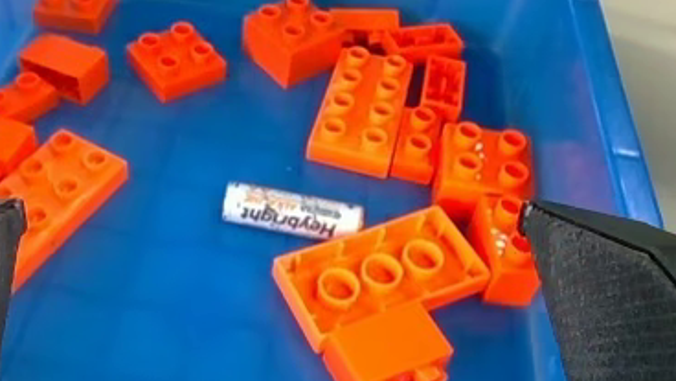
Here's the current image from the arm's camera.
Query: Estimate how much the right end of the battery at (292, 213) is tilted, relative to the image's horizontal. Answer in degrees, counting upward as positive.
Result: -10
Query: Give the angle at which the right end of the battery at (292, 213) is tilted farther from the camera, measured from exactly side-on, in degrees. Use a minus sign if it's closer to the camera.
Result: 1
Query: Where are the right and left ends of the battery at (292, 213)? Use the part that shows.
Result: (362, 226) and (223, 200)
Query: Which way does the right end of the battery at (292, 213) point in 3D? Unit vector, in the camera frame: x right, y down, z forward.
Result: (0.98, 0.18, 0.06)
